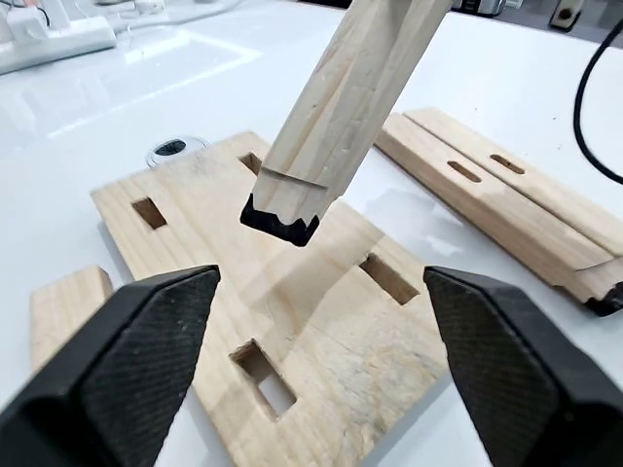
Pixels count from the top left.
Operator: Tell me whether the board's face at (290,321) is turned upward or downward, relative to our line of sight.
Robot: Upward.
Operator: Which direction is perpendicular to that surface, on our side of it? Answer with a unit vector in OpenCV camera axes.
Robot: x=-0.03, y=-0.68, z=-0.73
